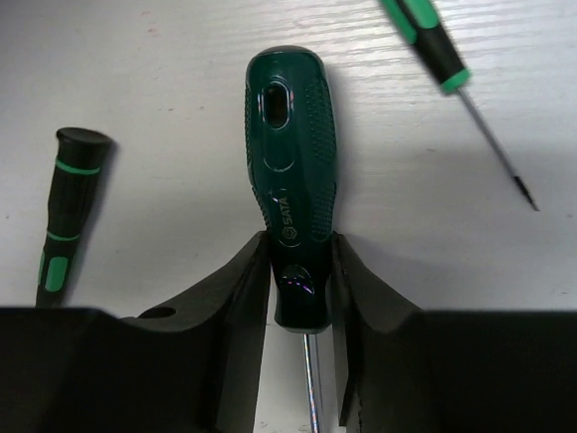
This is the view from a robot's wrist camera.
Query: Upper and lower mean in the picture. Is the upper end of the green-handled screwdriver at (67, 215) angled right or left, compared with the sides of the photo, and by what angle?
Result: 13° right
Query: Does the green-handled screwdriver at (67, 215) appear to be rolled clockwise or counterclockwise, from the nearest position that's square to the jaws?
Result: Clockwise
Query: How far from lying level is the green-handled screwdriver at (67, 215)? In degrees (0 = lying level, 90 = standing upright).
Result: 3°
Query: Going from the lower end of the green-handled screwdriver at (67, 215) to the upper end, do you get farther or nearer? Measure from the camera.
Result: Nearer
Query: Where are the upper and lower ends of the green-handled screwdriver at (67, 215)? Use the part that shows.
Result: (87, 129) and (47, 307)
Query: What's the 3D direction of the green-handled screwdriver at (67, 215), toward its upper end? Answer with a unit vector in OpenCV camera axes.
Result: [0.38, -0.83, -0.41]
